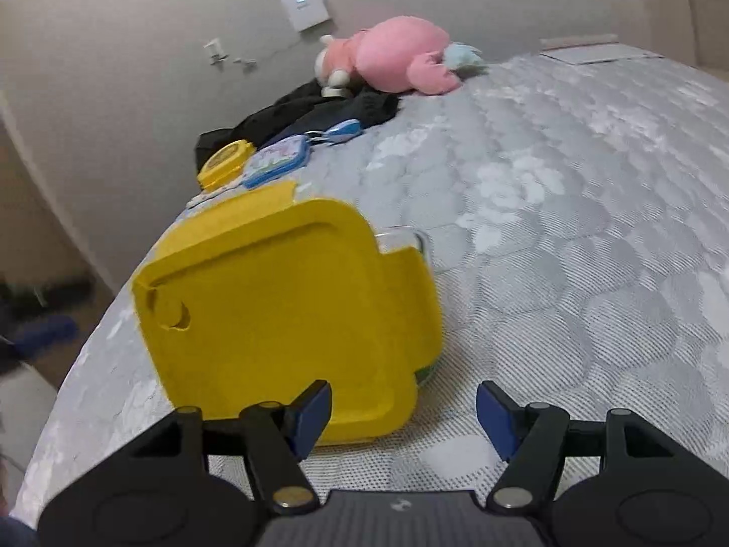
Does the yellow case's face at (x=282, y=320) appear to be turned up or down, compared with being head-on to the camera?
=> Down
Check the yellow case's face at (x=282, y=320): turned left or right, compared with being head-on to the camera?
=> Left
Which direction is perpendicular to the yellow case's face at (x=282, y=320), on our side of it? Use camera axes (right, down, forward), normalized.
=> [-0.25, 0.20, -0.95]
